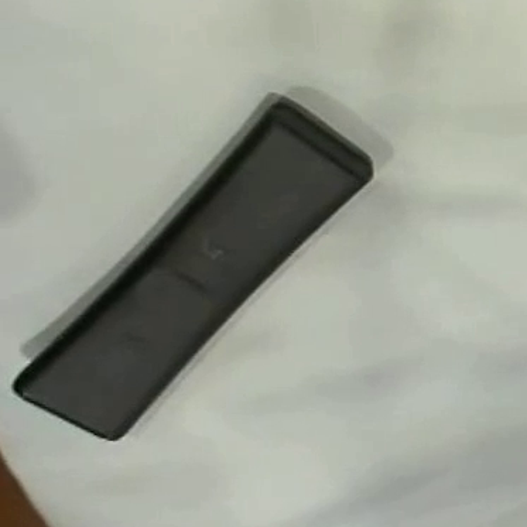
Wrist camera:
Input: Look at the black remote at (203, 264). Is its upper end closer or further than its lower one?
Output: closer
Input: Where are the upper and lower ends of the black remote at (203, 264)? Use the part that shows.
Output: (325, 125) and (65, 420)
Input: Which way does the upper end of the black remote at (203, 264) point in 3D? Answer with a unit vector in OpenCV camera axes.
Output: [0.52, -0.69, -0.50]
